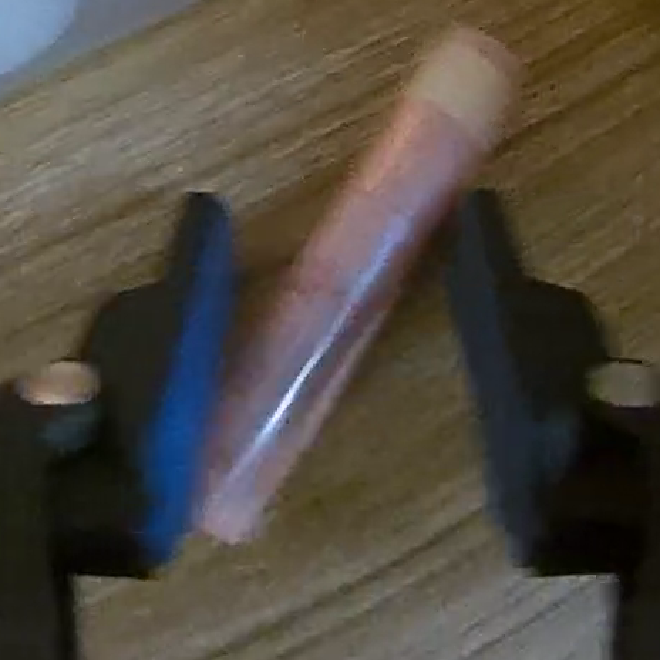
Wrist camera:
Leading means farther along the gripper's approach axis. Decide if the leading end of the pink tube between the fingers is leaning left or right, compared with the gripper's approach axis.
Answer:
Right
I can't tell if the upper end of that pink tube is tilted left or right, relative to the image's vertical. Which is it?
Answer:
Right
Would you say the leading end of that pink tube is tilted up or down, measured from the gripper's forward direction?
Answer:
Up
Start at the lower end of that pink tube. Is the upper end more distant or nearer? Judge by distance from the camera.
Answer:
More distant
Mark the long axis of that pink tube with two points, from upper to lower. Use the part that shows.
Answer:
(484, 35) and (198, 529)
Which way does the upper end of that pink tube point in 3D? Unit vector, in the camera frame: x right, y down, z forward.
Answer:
[0.49, -0.86, 0.16]
